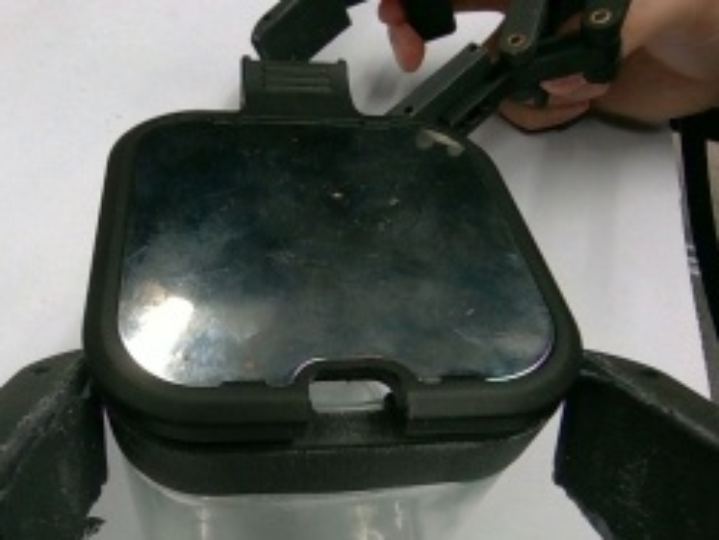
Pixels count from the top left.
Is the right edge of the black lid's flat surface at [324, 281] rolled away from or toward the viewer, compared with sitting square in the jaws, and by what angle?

Away from the viewer by 4 degrees.

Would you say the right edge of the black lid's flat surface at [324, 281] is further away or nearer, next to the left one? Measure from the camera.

Further away.

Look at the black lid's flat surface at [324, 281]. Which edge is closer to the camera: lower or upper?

The lower edge.

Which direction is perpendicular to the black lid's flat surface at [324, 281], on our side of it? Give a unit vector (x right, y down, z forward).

(0.17, -0.67, -0.72)

